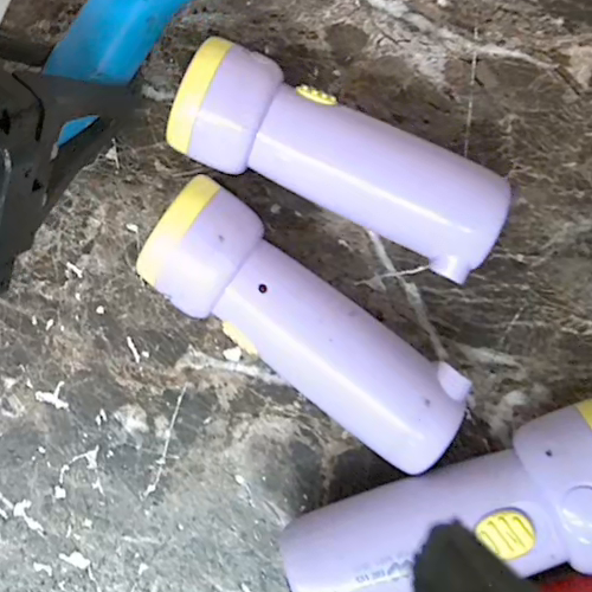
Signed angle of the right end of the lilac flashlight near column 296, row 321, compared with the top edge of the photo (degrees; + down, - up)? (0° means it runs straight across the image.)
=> 38
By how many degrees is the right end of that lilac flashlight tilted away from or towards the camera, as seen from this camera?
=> 6° away from the camera
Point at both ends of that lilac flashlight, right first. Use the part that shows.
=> column 450, row 442 and column 162, row 216
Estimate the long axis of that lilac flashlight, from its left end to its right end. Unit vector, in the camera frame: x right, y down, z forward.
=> [0.81, 0.58, 0.08]
